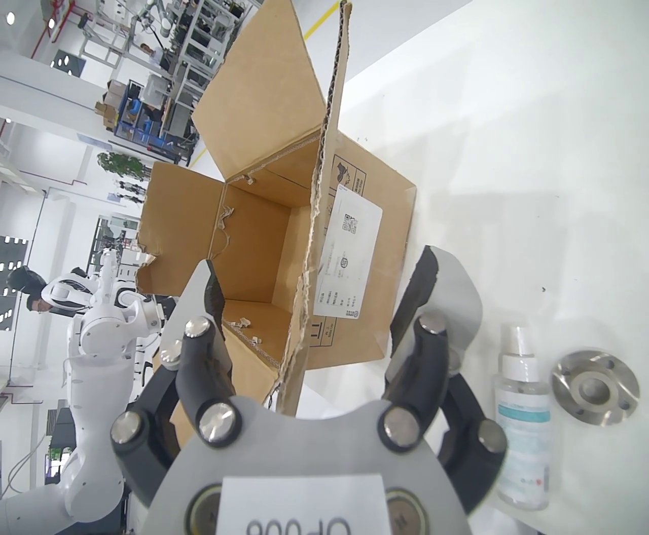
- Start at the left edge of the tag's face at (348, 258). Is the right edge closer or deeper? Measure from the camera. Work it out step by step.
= Normal (right, down, forward): (0.66, 0.14, -0.74)
Result: Deeper.
